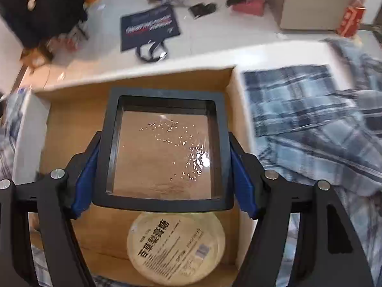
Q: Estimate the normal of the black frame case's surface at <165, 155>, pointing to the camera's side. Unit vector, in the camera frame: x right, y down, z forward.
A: (0.10, -0.35, -0.93)
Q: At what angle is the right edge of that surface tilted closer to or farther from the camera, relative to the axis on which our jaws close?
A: 2° closer to the camera.
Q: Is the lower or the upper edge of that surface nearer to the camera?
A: The lower edge.
